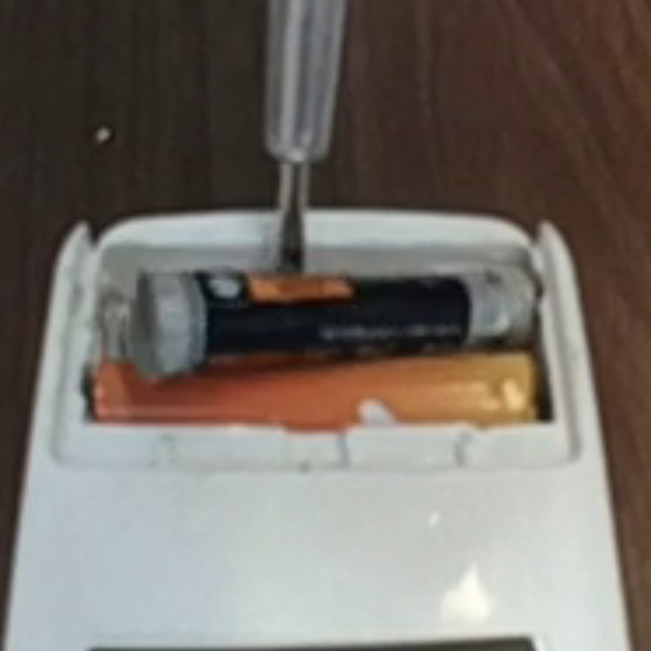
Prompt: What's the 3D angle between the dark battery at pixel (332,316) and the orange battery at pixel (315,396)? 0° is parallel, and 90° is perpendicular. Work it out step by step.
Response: Ends: left (126,321); right (538,310)
Axis, right to left (right, down, forward): [-1.00, 0.03, -0.02]
Other ends: right (537,385); left (92,402)
Other axis, left to right: [1.00, -0.04, 0.05]
Result: 2°

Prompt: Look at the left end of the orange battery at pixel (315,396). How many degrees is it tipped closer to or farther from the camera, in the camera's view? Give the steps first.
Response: Ends: left (92,402); right (537,385)
Axis, right to left (right, down, forward): [-1.00, 0.04, -0.05]
Result: 2° closer

